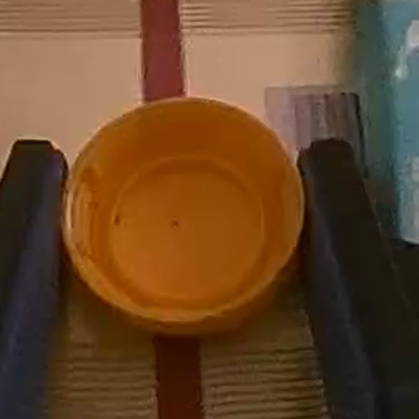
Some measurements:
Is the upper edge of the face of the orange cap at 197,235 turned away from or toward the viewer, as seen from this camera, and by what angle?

Away from the viewer by 2°

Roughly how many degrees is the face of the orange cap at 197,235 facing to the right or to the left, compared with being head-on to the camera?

To the left by 6°

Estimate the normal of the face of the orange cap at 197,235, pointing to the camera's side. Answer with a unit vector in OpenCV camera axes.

x=-0.10, y=-0.06, z=-0.99

